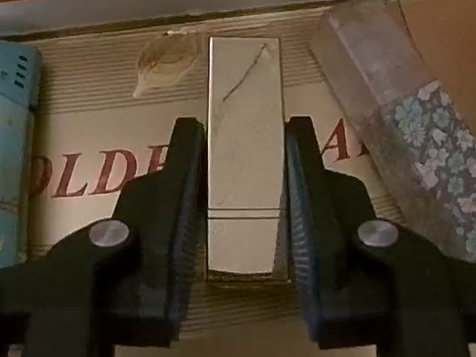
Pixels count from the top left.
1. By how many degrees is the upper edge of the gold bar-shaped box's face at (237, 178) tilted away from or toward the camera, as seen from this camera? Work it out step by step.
Normal (right, down, forward): [0.07, -0.27, -0.96]
Result: away by 16 degrees
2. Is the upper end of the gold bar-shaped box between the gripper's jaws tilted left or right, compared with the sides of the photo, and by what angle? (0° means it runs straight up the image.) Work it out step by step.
Ends: upper (247, 37); lower (242, 281)
Result: right by 1 degree
